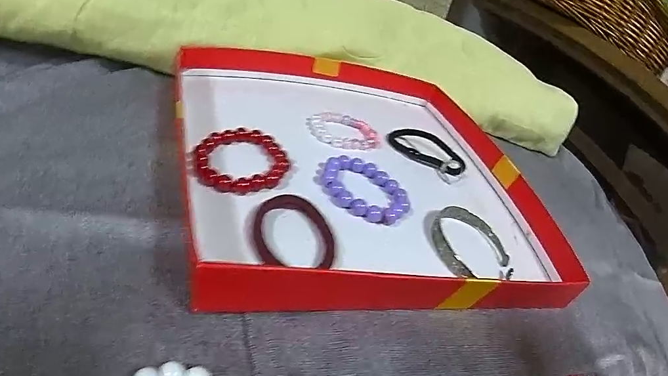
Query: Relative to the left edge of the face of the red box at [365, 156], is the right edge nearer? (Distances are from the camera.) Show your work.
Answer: Normal (right, down, forward): x=0.30, y=-0.78, z=-0.54
Result: nope
